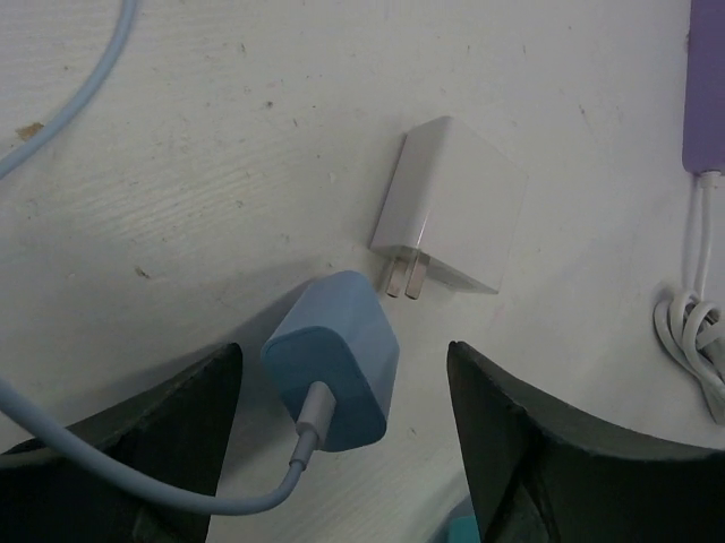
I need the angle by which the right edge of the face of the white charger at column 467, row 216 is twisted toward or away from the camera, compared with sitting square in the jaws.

31° away

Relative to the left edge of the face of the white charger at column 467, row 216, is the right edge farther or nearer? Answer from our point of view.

farther

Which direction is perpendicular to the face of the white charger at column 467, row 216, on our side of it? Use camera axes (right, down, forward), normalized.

[0.52, -0.01, -0.86]

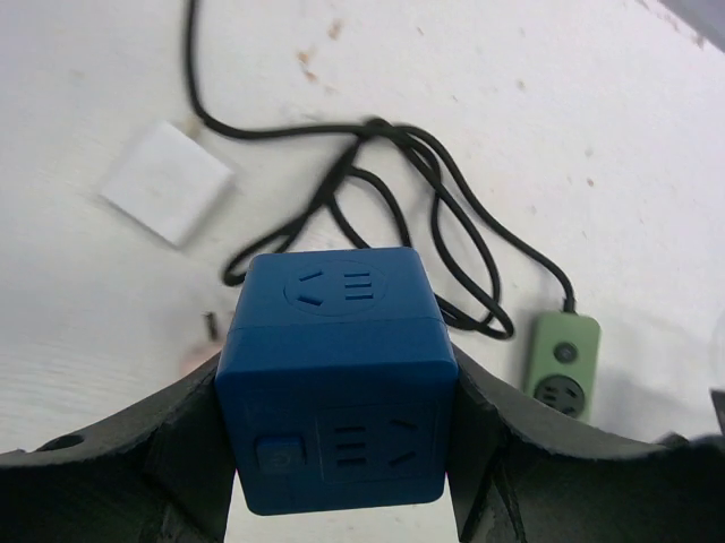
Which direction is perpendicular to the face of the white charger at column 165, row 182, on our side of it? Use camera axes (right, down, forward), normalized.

[0.34, -0.01, -0.94]

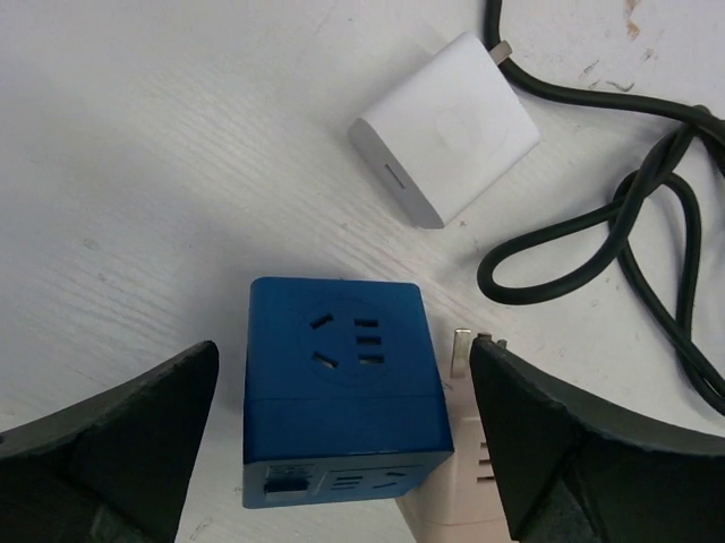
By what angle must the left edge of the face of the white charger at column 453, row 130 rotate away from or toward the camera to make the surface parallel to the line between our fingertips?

turn it 13° away from the camera

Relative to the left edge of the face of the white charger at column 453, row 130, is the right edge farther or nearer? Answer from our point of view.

farther

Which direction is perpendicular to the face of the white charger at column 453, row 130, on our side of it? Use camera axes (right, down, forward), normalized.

[0.23, 0.09, -0.97]

